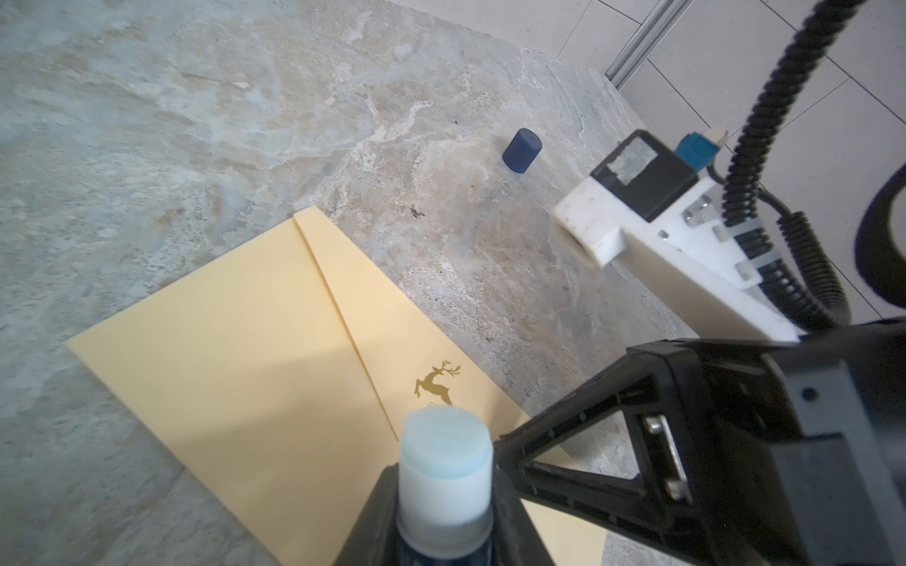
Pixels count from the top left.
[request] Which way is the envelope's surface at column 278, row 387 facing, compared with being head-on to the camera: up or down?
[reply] up
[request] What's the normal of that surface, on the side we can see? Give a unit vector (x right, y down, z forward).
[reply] (0.43, -0.52, -0.74)
